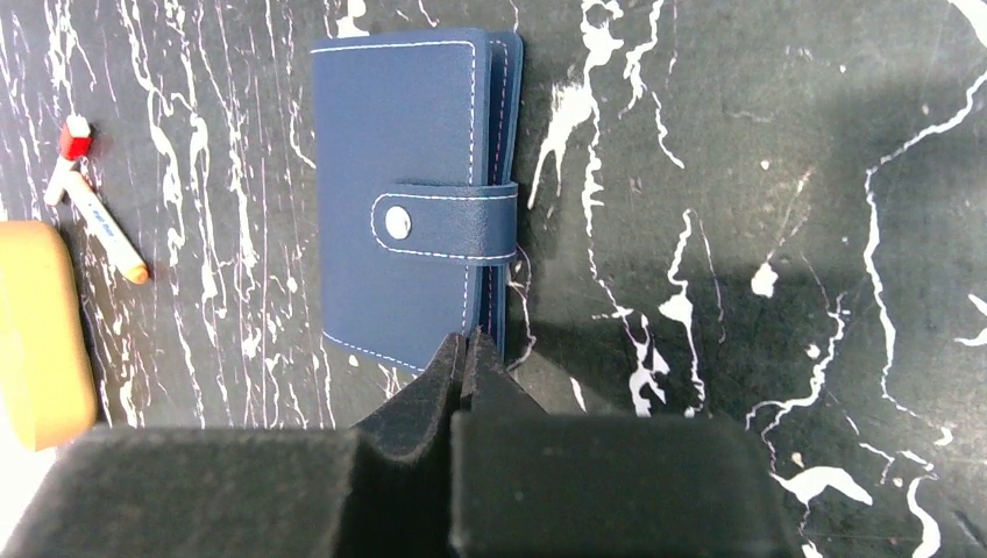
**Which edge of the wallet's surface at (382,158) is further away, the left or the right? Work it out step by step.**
Normal (right, down, forward): x=-0.54, y=0.19, z=-0.82
Result: the left edge

